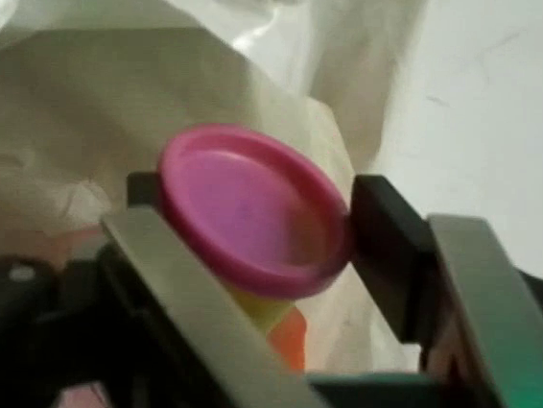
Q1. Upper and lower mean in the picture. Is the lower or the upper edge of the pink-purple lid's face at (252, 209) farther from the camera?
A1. the upper edge

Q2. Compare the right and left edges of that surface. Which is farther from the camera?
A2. the right edge

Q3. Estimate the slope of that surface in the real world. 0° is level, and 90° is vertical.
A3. 72°

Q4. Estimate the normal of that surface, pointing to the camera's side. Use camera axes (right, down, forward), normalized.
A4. x=0.44, y=-0.68, z=-0.59

